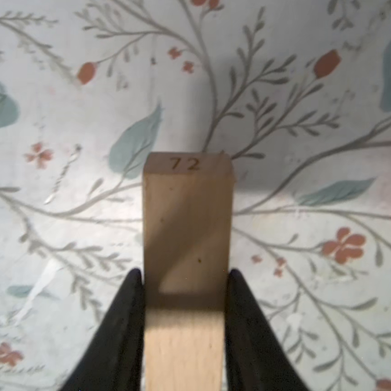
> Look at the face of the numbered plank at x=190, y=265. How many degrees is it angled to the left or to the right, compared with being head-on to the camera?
1° left
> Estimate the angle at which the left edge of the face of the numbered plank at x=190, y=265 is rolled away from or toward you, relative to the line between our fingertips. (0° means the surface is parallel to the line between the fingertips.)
2° away
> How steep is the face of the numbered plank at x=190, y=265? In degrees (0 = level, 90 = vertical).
4°
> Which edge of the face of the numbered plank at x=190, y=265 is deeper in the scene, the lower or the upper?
lower
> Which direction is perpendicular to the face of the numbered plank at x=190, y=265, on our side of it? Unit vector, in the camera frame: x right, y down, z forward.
x=0.00, y=0.45, z=-0.89
